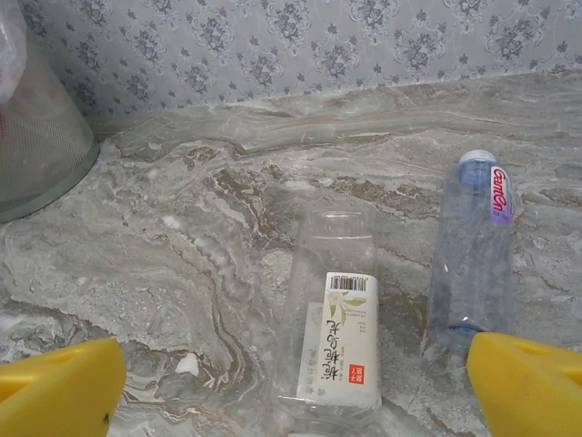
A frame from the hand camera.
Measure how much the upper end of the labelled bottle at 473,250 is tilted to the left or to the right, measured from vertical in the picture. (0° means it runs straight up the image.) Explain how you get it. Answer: Ends: upper 478,150; lower 466,352
Result: 3° right
